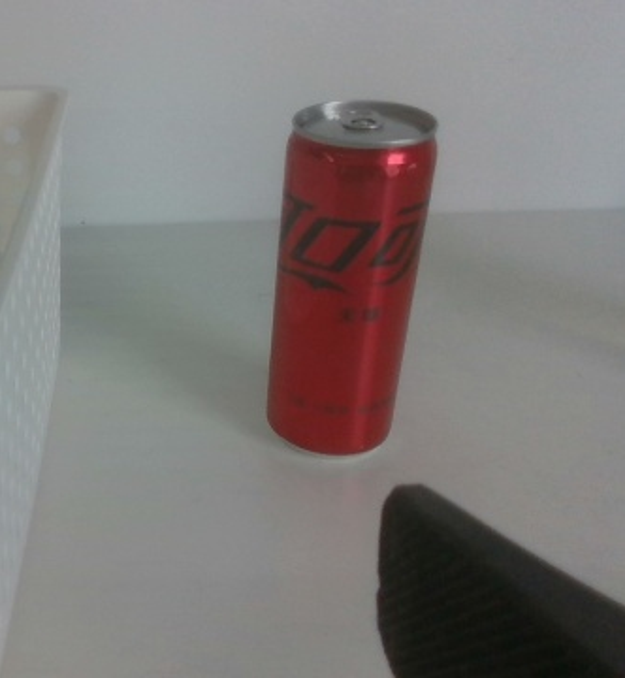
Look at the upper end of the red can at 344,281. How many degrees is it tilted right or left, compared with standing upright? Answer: 0°.
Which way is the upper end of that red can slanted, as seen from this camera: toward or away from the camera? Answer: Toward.
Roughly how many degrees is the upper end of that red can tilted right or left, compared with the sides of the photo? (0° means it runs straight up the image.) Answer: Right by 7°.
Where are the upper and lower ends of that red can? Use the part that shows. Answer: 365,101 and 325,454
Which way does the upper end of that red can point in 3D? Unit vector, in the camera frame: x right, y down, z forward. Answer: x=0.07, y=-0.80, z=-0.59
